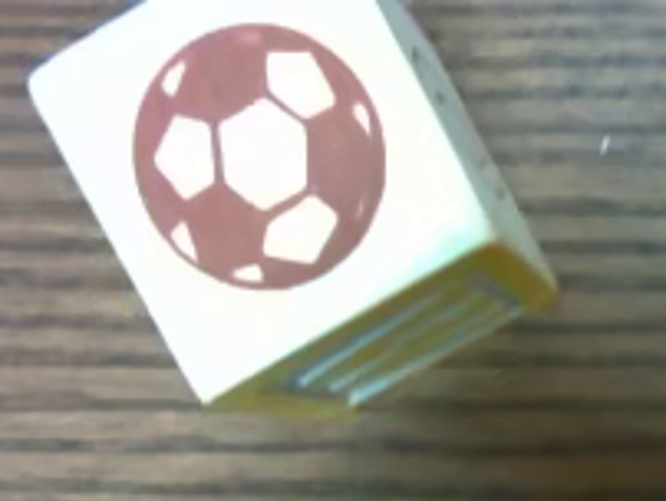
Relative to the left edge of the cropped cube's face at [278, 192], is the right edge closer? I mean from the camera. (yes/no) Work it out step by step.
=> Normal (right, down, forward): (-0.37, -0.16, -0.92)
Result: yes
